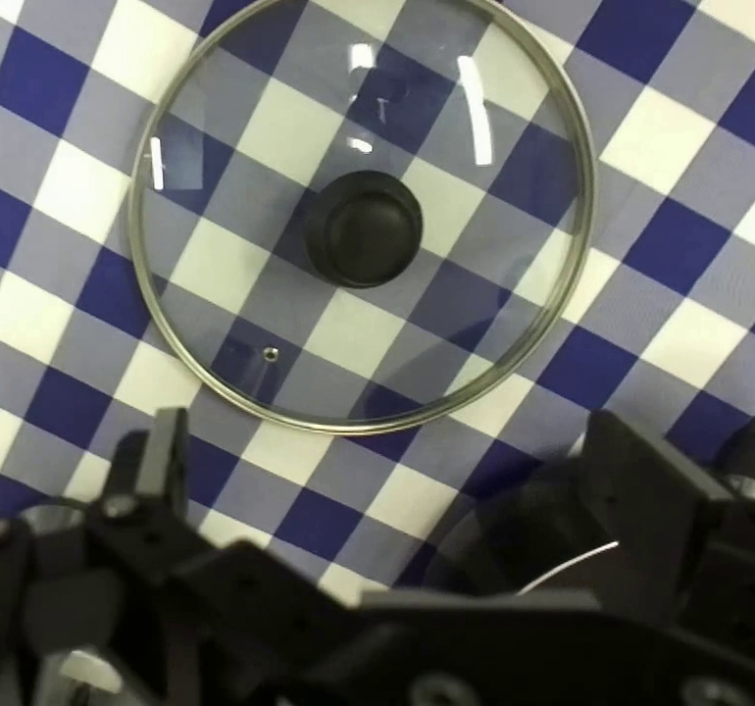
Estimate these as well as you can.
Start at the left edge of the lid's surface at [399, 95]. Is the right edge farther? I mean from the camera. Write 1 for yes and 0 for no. 1
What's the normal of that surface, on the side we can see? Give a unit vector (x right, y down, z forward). x=0.14, y=0.30, z=-0.94
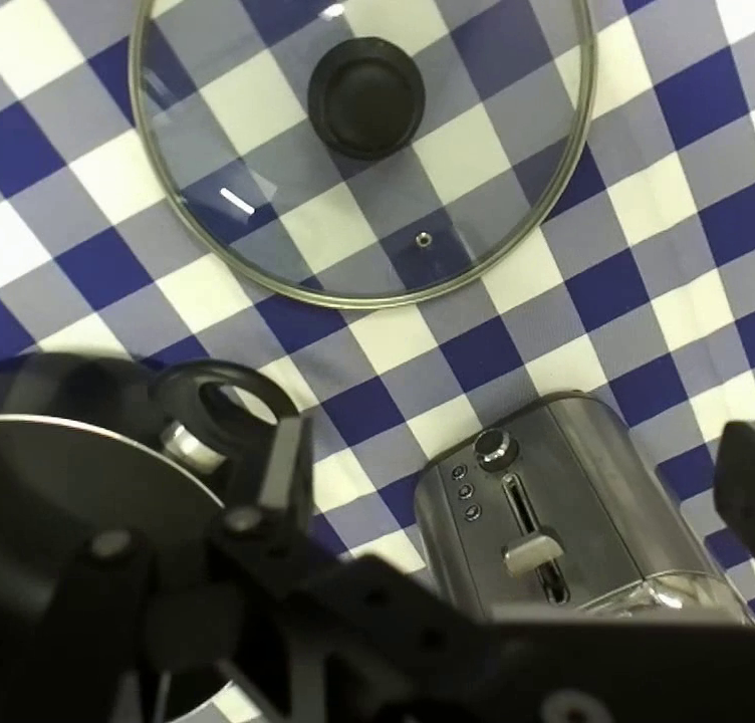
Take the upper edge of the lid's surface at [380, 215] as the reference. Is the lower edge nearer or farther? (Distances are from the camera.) farther
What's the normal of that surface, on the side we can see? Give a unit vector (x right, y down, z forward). x=0.04, y=0.43, z=-0.90
